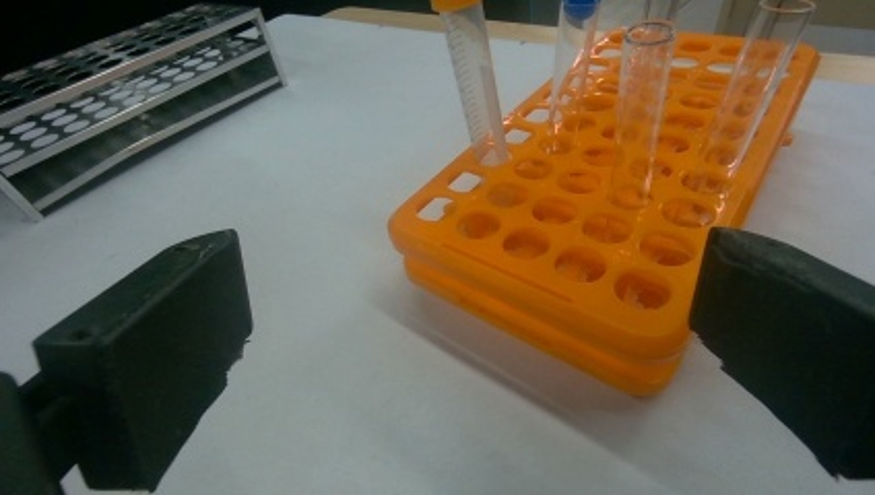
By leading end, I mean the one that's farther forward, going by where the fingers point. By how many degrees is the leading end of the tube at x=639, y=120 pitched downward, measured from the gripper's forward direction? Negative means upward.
60
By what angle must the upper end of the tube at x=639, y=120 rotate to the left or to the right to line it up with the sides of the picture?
Turn it to the left by 8°.
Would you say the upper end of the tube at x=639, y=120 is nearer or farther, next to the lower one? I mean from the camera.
Nearer.
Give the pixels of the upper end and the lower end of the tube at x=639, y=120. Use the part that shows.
x=653, y=21 and x=627, y=209
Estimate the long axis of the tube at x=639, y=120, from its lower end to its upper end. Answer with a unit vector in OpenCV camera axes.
[-0.21, -0.65, -0.73]
